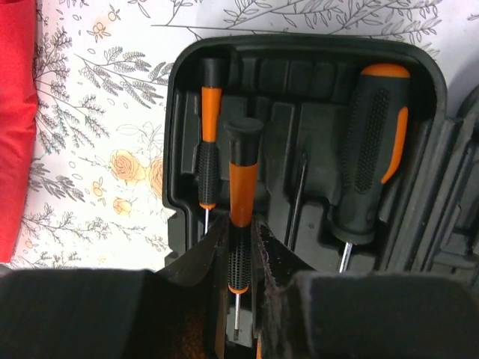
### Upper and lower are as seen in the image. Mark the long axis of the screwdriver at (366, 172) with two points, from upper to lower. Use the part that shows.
(392, 64) and (342, 272)

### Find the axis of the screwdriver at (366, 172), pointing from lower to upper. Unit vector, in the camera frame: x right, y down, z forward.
[0.04, -0.91, -0.41]

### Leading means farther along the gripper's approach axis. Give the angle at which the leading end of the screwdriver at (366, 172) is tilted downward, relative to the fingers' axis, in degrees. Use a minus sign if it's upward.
-65

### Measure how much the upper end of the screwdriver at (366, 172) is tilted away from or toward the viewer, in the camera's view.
22° toward.

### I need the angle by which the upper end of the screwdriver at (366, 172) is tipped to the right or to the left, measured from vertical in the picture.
14° right.

